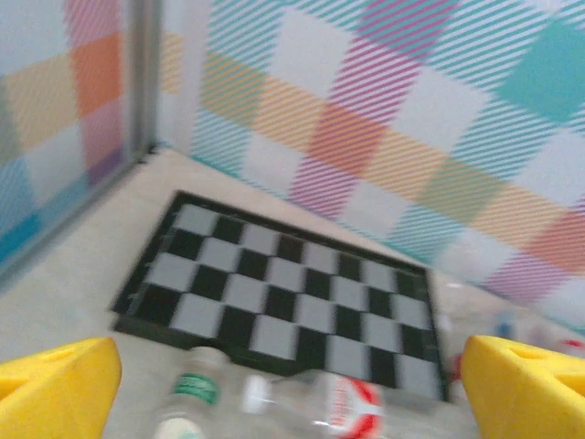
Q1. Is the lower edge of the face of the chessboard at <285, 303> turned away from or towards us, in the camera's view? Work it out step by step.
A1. Normal (right, down, forward): (0.30, -0.67, -0.68)
Result: towards us

